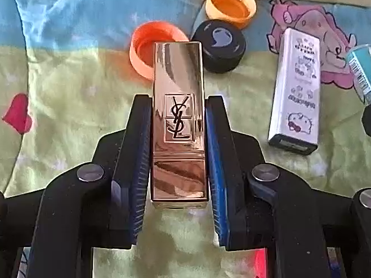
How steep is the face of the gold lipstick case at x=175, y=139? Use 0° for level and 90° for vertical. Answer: 18°.
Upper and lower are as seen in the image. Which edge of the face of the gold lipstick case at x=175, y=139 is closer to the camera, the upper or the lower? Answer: The lower edge.
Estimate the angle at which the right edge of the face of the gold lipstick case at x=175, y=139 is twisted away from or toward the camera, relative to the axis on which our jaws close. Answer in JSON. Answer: {"direction": "toward", "degrees": 1}
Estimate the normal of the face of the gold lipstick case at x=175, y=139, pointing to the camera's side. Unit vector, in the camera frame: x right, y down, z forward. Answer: (0.01, -0.23, -0.97)
